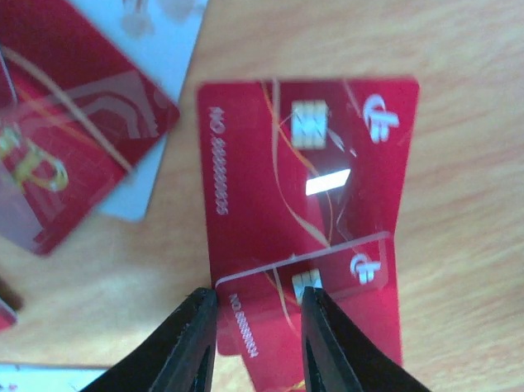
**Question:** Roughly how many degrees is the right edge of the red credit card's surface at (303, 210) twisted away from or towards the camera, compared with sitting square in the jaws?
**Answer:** away from the camera by 8 deg

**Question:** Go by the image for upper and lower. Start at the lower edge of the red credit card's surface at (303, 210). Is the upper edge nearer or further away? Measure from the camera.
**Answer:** nearer

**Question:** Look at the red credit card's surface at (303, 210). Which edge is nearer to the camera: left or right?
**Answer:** the left edge

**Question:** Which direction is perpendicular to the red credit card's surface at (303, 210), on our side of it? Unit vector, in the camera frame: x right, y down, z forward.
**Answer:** (0.14, 0.39, -0.91)

